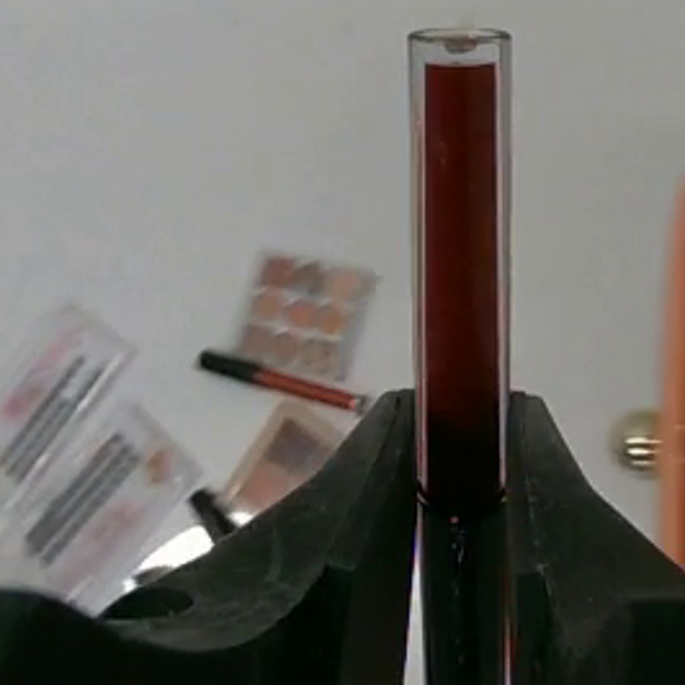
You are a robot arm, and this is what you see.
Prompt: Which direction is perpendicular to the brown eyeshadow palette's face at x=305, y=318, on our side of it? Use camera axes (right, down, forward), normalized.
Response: (-0.35, -0.29, -0.89)

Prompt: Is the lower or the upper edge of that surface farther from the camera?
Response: The upper edge

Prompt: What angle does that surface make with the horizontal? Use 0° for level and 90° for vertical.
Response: 0 deg

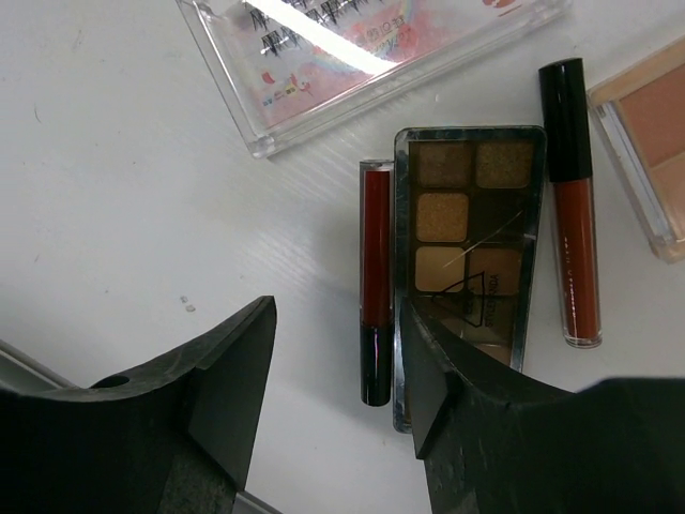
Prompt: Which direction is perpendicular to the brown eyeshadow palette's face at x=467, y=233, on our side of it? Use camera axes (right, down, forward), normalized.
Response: (-0.20, 0.31, -0.93)

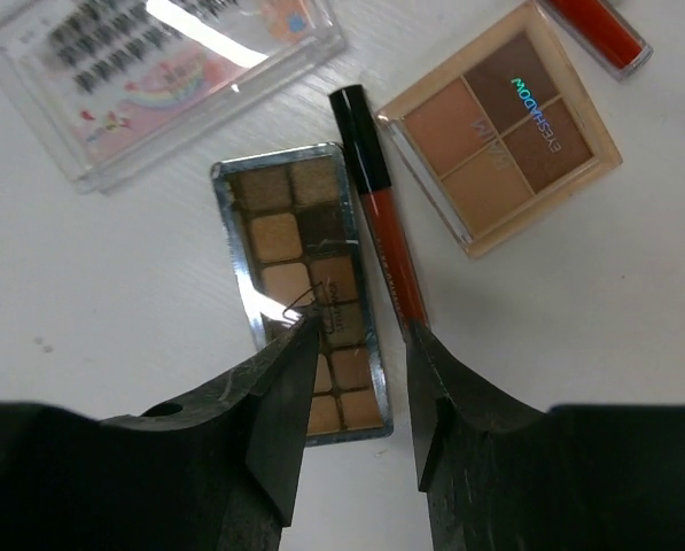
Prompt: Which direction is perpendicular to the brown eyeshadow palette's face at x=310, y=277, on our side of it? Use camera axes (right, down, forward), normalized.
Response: (-0.11, 0.30, -0.95)

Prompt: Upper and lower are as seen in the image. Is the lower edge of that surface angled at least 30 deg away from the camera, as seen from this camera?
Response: No

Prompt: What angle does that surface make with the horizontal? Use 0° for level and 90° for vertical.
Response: 1 deg

